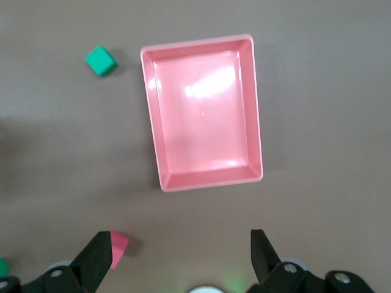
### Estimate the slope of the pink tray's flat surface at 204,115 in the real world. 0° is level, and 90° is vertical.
0°.

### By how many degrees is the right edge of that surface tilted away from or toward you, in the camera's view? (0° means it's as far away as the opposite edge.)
Away by 2°.

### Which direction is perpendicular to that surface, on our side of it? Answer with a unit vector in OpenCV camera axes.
(0.00, 0.19, -0.98)

